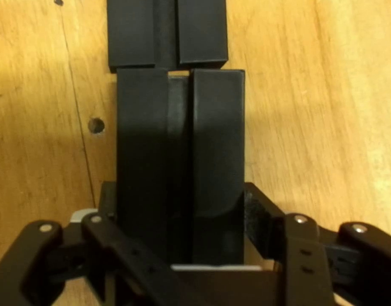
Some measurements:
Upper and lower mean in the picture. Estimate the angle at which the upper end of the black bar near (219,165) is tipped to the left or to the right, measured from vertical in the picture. 1° right.
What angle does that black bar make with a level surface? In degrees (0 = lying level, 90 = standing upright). 2°.
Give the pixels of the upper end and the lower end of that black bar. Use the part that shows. (221,67) and (217,265)
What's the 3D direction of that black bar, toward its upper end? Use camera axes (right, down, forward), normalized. [0.02, -1.00, 0.02]
